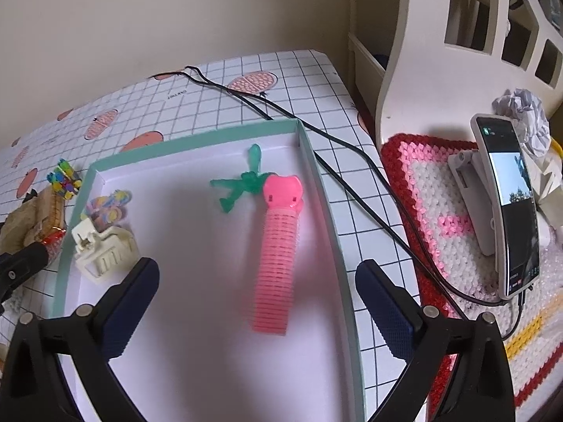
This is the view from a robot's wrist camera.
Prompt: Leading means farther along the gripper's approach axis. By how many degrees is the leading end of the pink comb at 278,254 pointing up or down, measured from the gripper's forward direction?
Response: Up by 47 degrees.

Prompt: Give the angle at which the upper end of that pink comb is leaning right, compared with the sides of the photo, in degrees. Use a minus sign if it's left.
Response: 6

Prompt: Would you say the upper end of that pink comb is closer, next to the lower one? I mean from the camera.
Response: No.

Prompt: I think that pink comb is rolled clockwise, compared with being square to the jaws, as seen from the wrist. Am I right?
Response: Yes.

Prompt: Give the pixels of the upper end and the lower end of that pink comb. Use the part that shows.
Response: 286,175 and 268,333

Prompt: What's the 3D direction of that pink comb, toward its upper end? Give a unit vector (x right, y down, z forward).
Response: (0.09, -0.91, 0.40)

